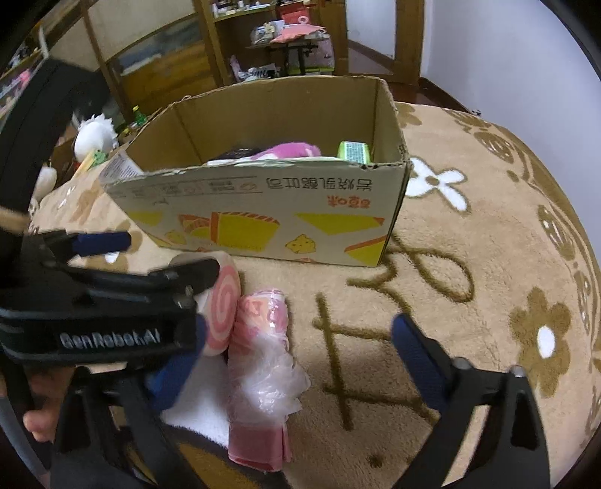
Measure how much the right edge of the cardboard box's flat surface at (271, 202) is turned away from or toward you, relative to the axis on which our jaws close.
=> toward by 8 degrees
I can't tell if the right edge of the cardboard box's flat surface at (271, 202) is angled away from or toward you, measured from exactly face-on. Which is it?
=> toward
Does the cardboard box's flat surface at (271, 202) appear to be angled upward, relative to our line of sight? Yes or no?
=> no
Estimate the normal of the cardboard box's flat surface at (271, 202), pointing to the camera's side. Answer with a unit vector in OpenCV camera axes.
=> [-0.15, 0.86, -0.48]
